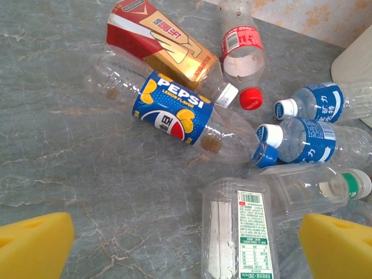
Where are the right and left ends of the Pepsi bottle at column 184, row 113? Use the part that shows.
column 273, row 165 and column 91, row 59
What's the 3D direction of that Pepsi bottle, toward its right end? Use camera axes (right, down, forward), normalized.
x=0.86, y=0.49, z=0.14
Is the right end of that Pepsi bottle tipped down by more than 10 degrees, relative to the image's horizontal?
yep
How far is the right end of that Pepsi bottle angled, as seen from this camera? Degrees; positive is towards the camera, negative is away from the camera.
-5
